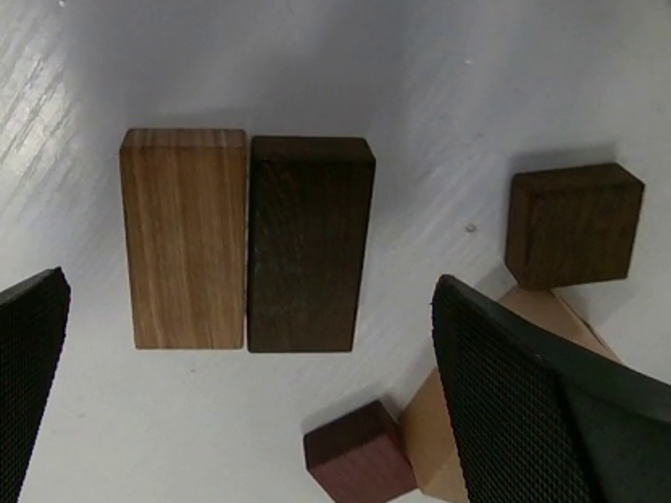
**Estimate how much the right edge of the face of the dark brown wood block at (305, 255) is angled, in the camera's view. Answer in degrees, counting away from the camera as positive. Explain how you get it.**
Normal (right, down, forward): (0.15, 0.52, -0.84)
Result: 7

